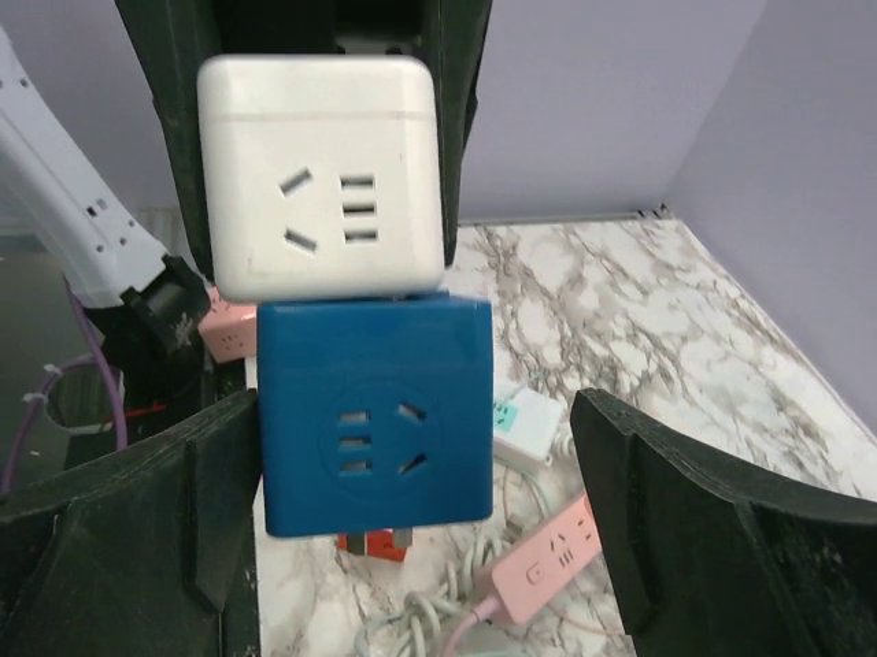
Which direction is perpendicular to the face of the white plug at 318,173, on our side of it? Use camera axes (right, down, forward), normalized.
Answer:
[0.16, 0.04, -0.99]
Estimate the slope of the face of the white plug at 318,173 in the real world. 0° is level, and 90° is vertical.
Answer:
44°
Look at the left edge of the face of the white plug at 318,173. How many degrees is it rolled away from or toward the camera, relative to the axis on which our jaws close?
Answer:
toward the camera by 10°
